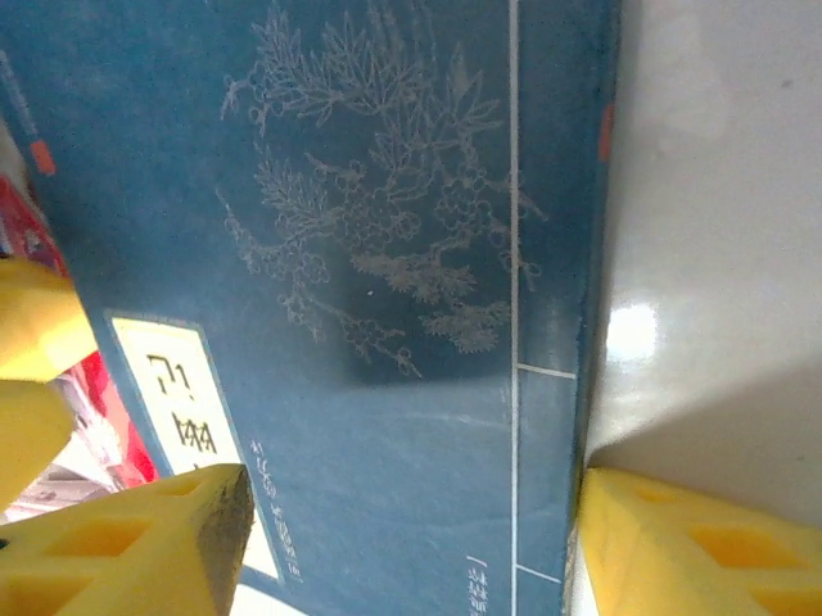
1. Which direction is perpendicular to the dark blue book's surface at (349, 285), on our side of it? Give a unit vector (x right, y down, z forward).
x=-0.46, y=0.44, z=-0.77
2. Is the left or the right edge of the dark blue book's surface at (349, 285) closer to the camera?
Right
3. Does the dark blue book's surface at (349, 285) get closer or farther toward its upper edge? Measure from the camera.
Closer
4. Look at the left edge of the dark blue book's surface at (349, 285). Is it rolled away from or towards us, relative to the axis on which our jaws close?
Away
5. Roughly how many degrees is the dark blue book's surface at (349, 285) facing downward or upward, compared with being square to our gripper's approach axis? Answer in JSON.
{"direction": "down", "degrees": 3}
